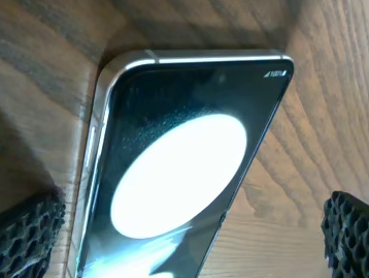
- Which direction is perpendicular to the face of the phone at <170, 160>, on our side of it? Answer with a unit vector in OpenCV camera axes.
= x=0.54, y=0.60, z=-0.59
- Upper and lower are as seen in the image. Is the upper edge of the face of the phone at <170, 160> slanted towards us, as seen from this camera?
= yes
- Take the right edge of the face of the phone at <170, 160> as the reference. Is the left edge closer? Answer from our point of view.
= yes
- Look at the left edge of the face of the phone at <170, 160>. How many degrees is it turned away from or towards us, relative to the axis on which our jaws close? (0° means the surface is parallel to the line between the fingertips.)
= 34 degrees towards
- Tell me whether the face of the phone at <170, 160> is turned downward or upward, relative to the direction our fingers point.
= down
